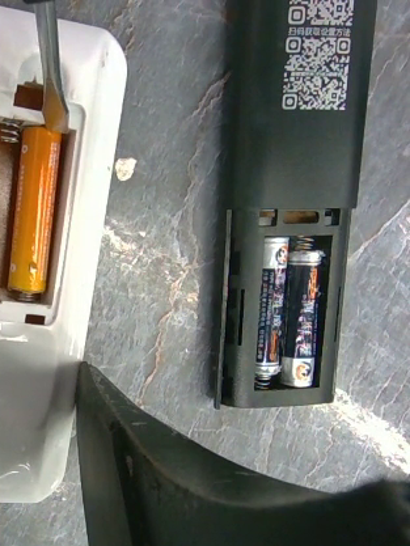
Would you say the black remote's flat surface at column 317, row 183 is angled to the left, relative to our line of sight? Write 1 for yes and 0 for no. 0
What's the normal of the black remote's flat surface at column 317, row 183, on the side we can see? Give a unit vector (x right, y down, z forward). (0.40, 0.12, -0.91)
